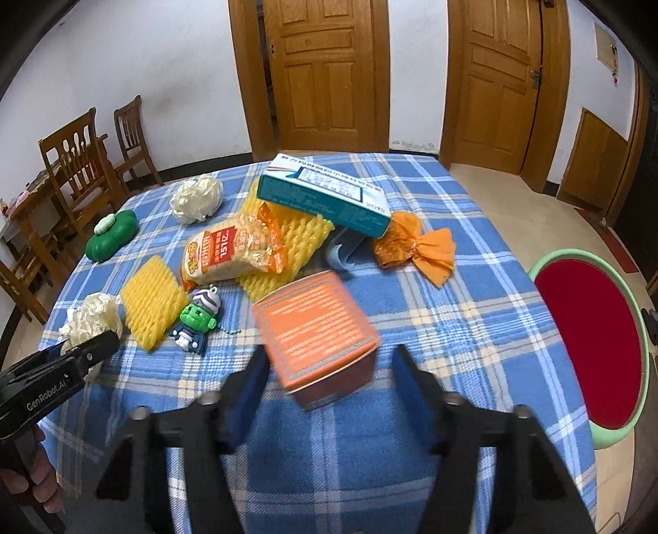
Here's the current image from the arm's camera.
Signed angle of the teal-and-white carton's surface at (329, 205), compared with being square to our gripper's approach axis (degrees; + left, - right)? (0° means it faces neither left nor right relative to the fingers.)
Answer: 3
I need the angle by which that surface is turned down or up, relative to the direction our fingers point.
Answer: 29 degrees down
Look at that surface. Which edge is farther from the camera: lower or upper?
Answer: the lower edge
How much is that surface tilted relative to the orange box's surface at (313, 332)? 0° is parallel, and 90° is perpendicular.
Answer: 84 degrees
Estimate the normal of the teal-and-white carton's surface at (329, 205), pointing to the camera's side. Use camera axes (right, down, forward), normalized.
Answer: [-0.04, 0.64, -0.77]
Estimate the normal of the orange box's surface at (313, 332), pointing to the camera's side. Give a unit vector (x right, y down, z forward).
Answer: [-0.08, -0.70, -0.71]
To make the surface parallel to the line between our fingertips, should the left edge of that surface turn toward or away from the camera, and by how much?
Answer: turn it 4 degrees toward the camera
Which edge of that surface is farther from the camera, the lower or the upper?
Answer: the upper edge
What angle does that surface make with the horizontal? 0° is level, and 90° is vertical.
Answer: 0 degrees
